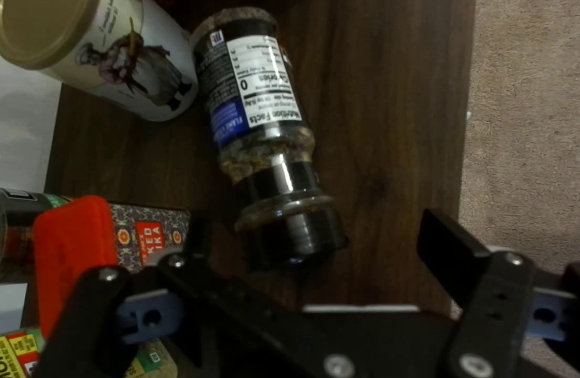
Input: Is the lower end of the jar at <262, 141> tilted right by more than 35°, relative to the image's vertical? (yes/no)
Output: No
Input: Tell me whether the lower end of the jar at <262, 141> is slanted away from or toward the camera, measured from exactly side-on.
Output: Toward
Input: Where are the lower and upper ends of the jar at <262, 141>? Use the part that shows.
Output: <298, 263> and <223, 10>
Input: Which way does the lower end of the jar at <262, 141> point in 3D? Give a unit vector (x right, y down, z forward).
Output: x=0.29, y=0.95, z=-0.14
